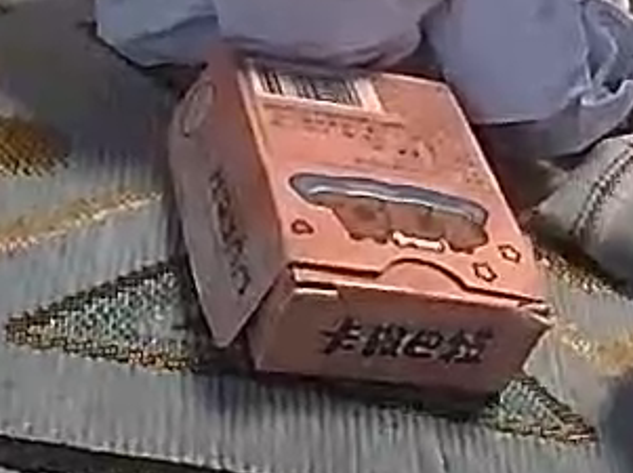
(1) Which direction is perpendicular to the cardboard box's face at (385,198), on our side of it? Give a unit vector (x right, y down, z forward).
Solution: x=0.31, y=-0.75, z=-0.58
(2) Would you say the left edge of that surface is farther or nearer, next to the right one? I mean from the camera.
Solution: nearer
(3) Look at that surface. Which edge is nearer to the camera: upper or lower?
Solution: the lower edge
